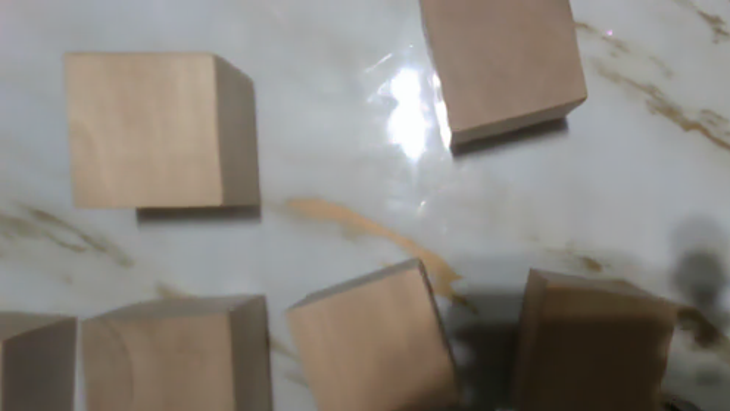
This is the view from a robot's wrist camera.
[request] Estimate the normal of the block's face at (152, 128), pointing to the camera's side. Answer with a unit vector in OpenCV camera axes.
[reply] x=-0.07, y=0.00, z=-1.00
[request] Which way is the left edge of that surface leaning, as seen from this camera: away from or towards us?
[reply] Away from us
